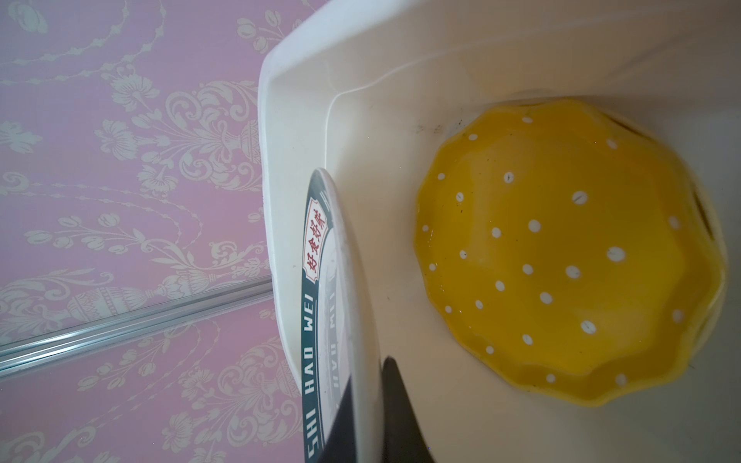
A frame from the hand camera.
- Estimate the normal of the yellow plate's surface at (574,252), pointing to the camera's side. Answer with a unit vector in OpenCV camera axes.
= x=-0.84, y=0.18, z=-0.52
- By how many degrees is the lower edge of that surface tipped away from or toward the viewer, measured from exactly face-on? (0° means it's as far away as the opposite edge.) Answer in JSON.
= {"direction": "away", "degrees": 14}
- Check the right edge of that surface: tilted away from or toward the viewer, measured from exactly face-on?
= Toward.
